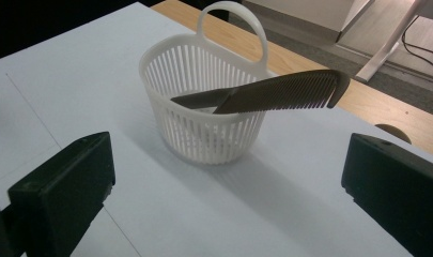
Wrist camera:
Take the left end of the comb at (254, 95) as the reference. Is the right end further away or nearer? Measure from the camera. nearer
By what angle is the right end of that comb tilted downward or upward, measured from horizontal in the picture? 5° upward
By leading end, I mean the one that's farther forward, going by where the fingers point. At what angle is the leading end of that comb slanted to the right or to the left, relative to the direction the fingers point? 40° to the left
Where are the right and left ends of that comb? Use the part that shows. (349, 86) and (172, 103)
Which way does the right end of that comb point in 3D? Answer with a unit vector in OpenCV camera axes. [0.66, 0.03, -0.75]
